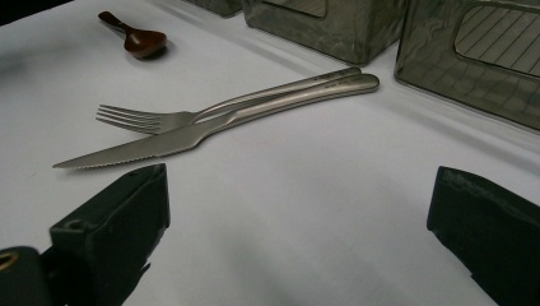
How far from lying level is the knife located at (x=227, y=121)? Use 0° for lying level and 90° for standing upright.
0°
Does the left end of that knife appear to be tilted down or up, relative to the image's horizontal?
Down
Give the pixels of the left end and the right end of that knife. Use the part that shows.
(x=57, y=175) and (x=377, y=74)
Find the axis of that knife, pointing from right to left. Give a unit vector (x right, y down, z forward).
(-0.95, 0.31, -0.09)
